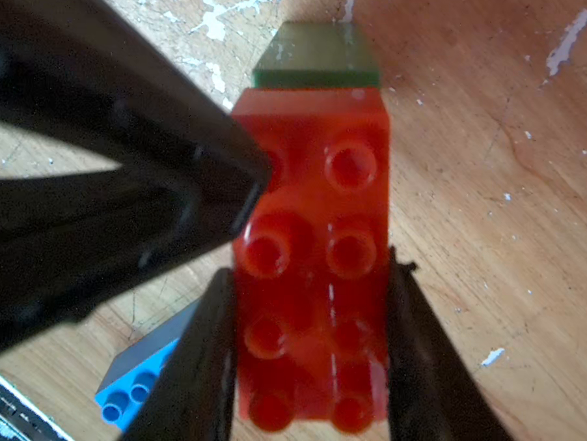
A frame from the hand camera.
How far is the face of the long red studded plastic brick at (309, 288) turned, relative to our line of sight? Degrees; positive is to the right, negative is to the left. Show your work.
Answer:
Normal (right, down, forward): [-0.08, 0.46, -0.88]
Result: -3
